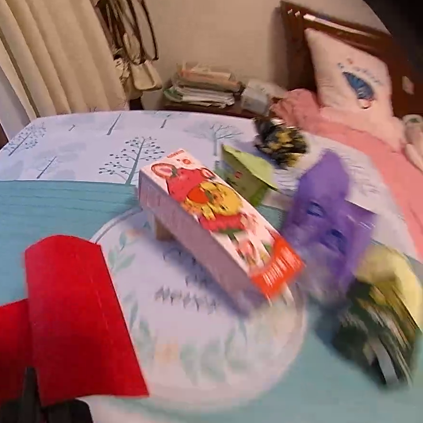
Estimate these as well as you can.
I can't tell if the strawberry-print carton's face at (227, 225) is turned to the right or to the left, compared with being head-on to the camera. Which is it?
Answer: Right
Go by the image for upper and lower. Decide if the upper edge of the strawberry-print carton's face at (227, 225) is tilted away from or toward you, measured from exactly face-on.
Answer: Away
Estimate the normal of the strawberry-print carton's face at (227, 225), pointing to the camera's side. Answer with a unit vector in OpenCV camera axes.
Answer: [0.26, -0.63, -0.73]
